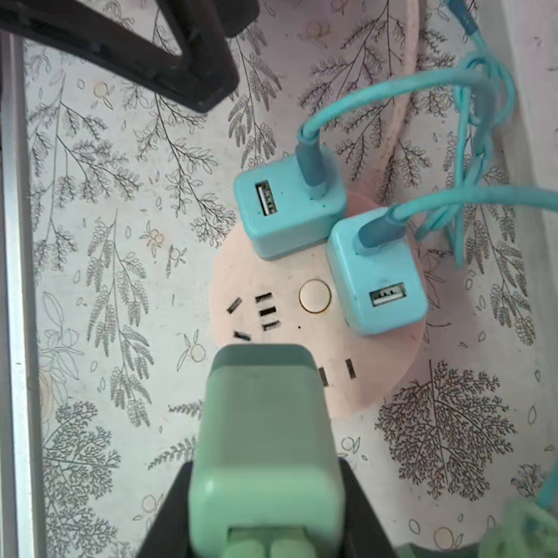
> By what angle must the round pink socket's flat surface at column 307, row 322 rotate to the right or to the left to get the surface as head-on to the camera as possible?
0°.
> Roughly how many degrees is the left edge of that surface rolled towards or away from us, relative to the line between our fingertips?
Away from us by 7°.
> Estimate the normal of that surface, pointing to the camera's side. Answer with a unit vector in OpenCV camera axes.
x=-0.07, y=-0.10, z=-0.99
